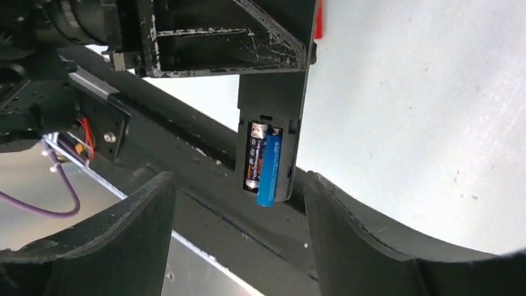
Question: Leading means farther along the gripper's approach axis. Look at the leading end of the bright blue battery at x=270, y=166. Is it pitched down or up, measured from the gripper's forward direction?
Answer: up

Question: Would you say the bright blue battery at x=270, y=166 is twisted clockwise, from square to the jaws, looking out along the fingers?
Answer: yes

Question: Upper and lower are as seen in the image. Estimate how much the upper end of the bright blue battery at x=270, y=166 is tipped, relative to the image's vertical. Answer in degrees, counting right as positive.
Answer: 7

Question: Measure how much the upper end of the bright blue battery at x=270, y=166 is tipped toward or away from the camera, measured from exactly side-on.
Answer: toward by 11°

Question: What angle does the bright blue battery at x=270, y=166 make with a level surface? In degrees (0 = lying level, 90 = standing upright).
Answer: 9°

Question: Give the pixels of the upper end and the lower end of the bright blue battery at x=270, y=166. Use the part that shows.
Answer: x=275, y=127 and x=265, y=206

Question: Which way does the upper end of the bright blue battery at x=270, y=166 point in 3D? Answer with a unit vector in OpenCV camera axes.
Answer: [0.12, -0.98, -0.15]

